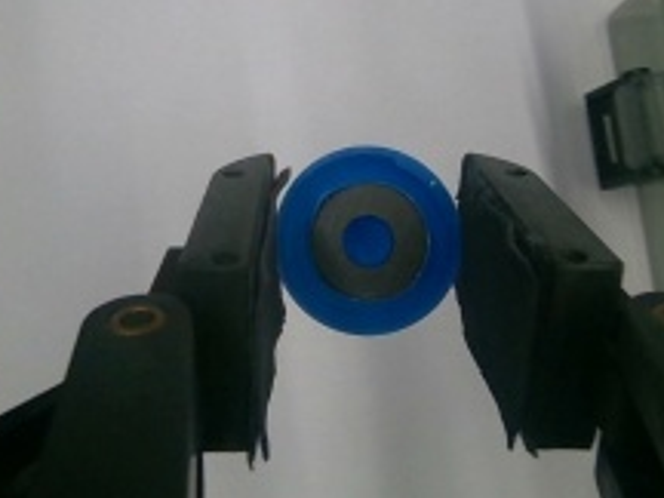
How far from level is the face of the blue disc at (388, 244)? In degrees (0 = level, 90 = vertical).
9 degrees
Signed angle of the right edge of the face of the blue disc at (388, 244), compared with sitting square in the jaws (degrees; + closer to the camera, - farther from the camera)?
-1
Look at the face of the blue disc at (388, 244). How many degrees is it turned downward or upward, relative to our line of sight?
downward by 7 degrees
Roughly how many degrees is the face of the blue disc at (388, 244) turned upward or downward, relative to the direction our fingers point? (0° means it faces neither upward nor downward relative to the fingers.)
upward by 18 degrees
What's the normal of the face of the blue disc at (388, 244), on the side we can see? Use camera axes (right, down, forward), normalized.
x=0.07, y=0.13, z=-0.99
